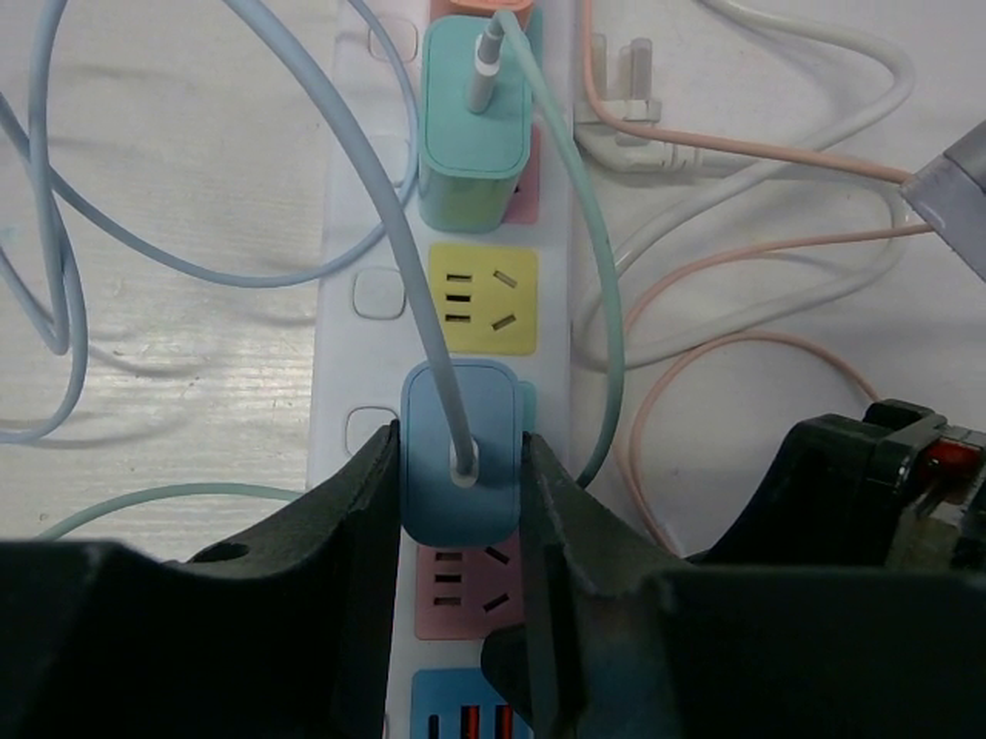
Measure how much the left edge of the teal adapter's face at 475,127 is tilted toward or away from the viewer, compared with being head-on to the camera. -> 7 deg toward
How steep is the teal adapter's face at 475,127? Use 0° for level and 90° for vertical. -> 4 deg
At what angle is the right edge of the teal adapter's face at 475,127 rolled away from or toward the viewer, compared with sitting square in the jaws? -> 8 deg away
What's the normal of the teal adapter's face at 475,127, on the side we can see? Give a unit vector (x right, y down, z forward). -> [0.13, -0.04, -0.99]
